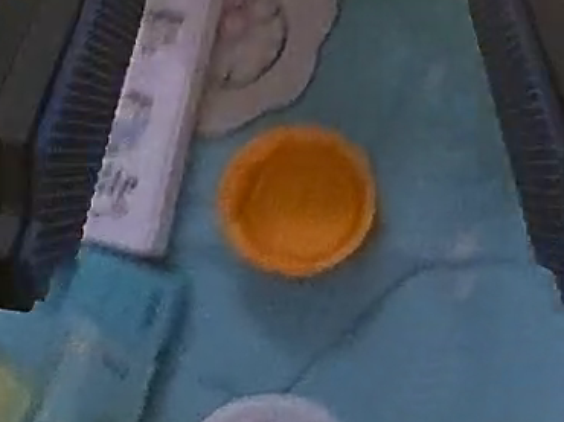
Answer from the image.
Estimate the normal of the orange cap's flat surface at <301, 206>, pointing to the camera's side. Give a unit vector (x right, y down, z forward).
[-0.25, 0.01, -0.97]
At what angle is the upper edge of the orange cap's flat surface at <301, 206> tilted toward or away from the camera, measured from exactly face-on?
0°
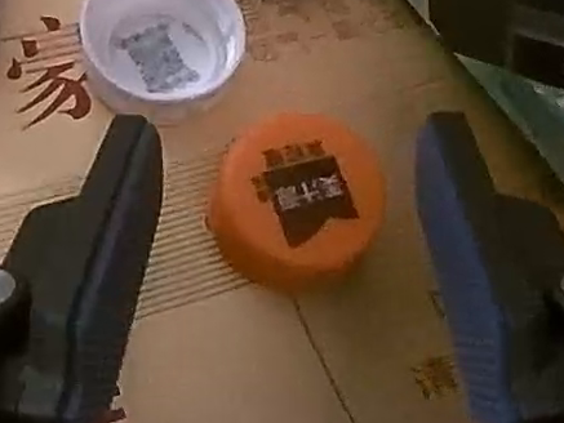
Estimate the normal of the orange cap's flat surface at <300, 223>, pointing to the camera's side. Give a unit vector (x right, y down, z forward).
[0.22, -0.31, -0.92]
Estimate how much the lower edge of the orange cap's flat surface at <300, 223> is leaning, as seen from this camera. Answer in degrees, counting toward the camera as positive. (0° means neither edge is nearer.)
18
